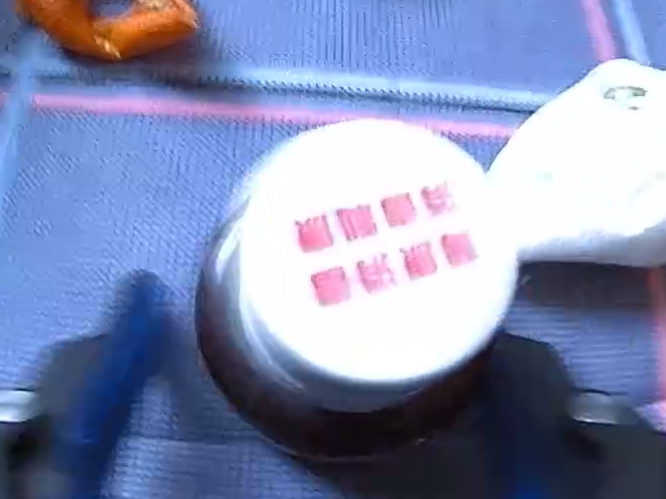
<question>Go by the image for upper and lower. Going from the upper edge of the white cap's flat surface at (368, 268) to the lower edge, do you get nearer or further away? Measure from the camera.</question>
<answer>Nearer</answer>
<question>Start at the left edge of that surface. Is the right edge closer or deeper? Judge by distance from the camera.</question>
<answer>Deeper</answer>
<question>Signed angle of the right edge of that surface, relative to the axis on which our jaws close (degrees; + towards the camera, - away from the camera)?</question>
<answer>-2</answer>
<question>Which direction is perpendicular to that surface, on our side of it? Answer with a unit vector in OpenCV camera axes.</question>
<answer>x=0.10, y=-0.27, z=-0.96</answer>
